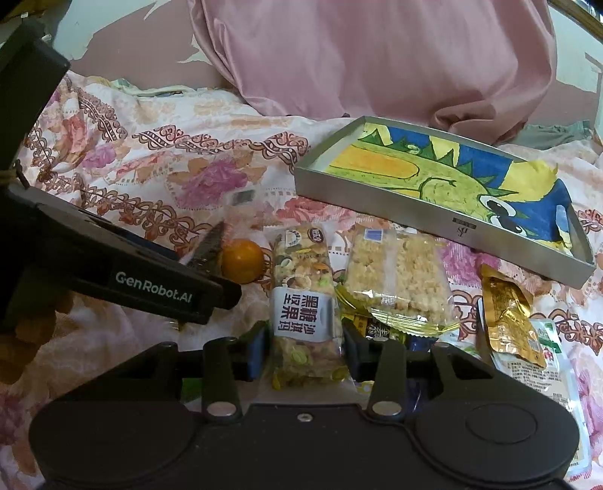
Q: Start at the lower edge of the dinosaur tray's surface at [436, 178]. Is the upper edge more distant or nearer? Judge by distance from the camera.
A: more distant
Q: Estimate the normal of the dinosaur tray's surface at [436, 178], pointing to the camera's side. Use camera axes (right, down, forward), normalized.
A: [-0.04, -0.74, -0.67]
